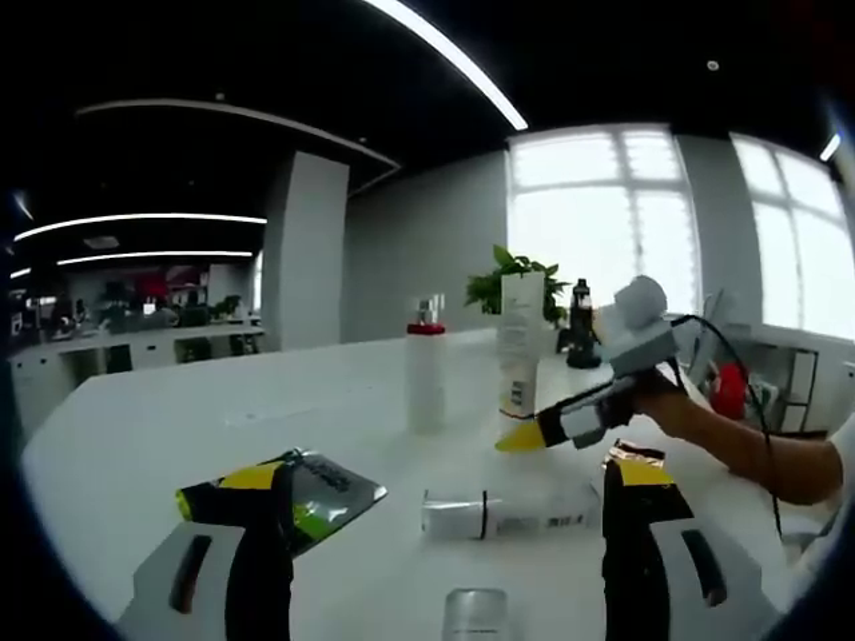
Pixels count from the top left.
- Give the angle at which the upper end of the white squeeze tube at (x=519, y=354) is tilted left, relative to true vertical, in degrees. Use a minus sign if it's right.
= -1
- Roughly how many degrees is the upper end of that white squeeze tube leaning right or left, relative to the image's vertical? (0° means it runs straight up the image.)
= Right by 4 degrees
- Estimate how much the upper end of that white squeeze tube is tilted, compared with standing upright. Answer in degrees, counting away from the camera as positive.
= 5
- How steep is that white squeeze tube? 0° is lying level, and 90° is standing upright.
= 85 degrees
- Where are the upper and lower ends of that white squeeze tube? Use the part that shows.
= (x=522, y=272) and (x=512, y=435)
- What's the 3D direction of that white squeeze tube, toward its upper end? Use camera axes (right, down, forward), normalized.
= x=0.05, y=-1.00, z=0.03
